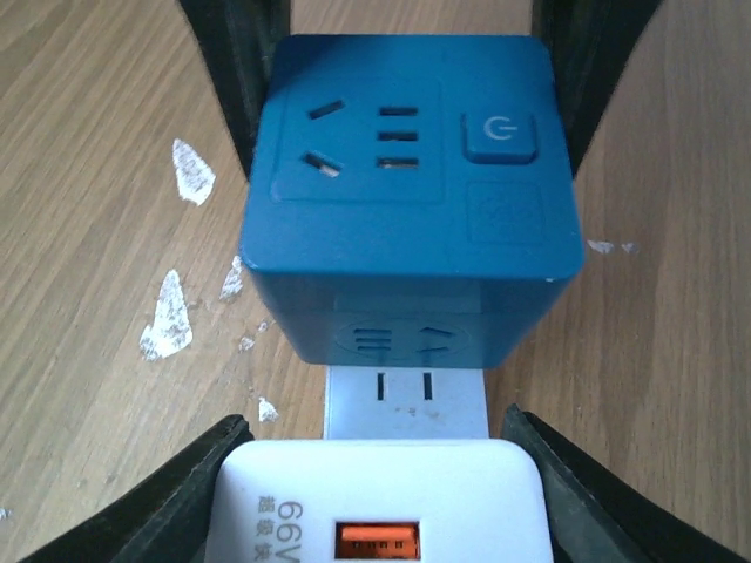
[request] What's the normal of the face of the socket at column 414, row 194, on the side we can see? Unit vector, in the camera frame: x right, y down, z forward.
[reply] (-0.03, -0.41, -0.91)
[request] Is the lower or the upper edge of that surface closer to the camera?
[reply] the lower edge
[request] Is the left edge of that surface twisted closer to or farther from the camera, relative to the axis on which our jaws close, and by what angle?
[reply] 1 degree farther from the camera
